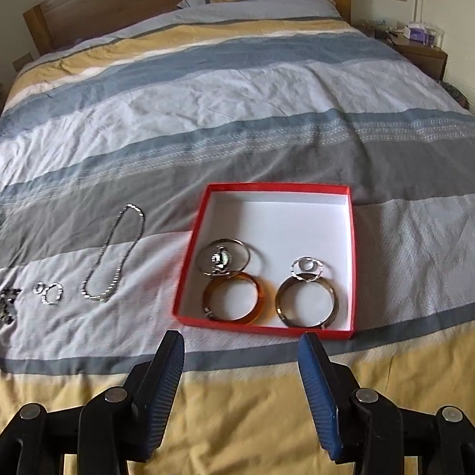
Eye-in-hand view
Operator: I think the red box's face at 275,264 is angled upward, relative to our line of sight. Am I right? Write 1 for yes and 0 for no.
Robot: 1
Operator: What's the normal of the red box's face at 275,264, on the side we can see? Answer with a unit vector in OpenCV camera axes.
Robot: [-0.15, -0.57, -0.81]
